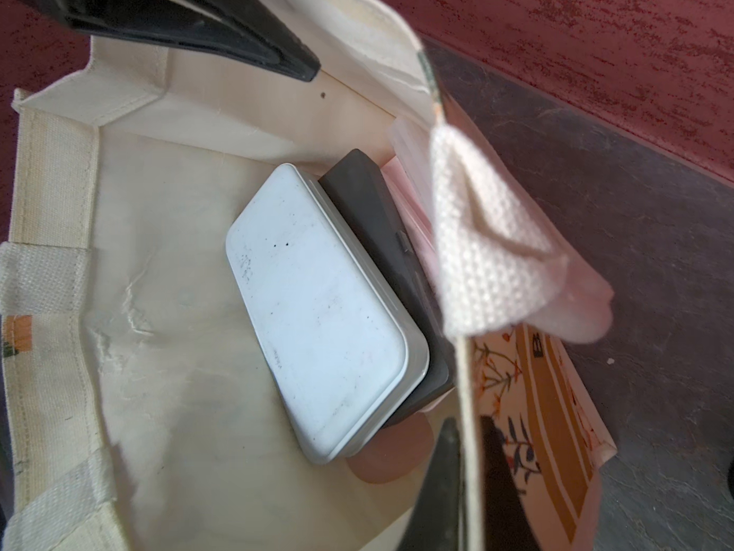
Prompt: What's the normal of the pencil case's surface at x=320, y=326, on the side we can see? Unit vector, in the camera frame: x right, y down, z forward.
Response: [-0.65, -0.16, -0.74]

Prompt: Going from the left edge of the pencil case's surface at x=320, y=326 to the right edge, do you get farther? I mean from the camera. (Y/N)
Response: N

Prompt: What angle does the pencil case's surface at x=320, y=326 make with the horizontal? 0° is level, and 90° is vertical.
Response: 29°.

